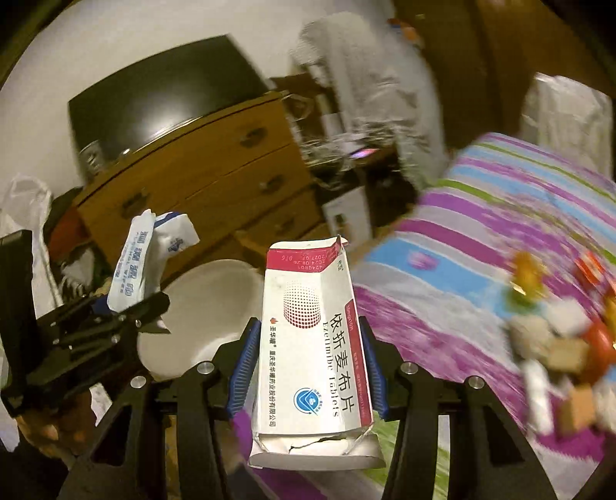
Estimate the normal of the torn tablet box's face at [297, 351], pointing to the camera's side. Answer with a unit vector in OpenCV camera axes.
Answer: x=0.05, y=-0.73, z=-0.68
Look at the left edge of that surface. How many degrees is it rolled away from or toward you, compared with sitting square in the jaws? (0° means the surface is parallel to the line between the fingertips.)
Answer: Toward by 2 deg.
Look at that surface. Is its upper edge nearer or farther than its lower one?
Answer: Farther.
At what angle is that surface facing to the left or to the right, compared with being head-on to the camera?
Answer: Right by 1 deg.
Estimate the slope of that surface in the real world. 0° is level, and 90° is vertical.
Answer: 17 deg.
